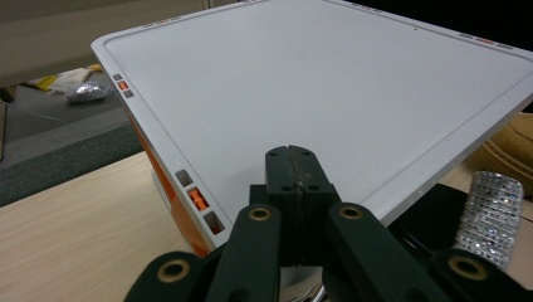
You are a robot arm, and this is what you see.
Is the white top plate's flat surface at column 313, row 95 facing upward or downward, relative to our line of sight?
up
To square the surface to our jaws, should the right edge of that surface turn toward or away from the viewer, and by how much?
turn it 1 deg away from the viewer
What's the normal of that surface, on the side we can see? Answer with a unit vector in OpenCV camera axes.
(-0.02, -0.72, -0.69)
